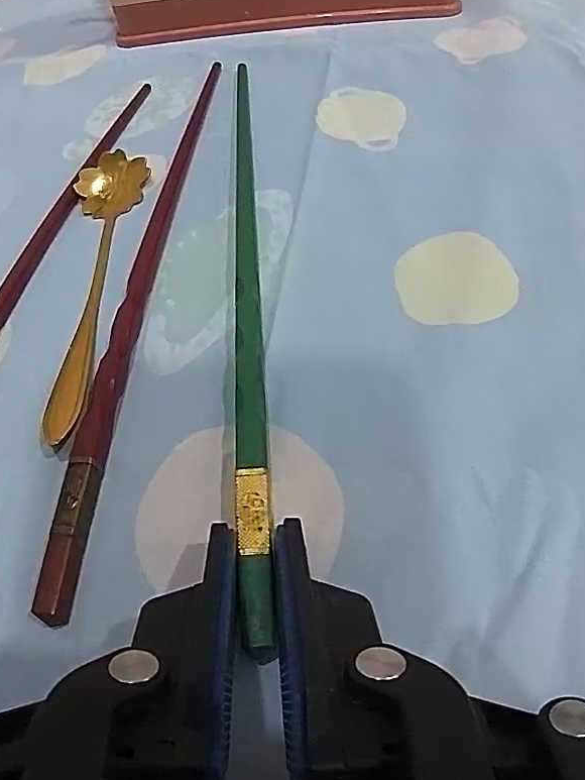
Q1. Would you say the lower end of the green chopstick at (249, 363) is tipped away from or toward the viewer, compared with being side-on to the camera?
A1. toward the viewer

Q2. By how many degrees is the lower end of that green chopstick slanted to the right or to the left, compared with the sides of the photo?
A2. 2° to the right

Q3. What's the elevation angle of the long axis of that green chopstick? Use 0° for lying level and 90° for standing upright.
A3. 3°

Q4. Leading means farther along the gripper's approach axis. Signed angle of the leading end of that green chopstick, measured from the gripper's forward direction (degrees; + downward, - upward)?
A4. -37

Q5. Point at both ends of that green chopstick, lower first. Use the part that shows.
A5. (258, 662) and (242, 64)

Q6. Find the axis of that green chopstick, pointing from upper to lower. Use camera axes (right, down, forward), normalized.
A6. [0.06, 0.79, -0.61]

